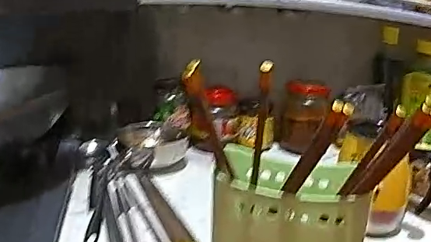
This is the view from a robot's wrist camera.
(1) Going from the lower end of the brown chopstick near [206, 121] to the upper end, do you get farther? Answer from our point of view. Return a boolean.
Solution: false
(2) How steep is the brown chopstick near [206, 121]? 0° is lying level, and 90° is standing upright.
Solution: 56 degrees
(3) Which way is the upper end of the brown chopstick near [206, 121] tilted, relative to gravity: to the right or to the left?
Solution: to the left
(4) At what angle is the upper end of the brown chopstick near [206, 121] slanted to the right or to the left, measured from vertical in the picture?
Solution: 21 degrees to the left
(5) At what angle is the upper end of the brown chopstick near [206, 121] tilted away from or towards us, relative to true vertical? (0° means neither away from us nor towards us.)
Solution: 31 degrees towards us
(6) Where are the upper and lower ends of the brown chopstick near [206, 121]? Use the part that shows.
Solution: [183, 63] and [228, 180]
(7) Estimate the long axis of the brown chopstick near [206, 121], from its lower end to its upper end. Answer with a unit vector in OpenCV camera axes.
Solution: [-0.24, -0.67, -0.70]
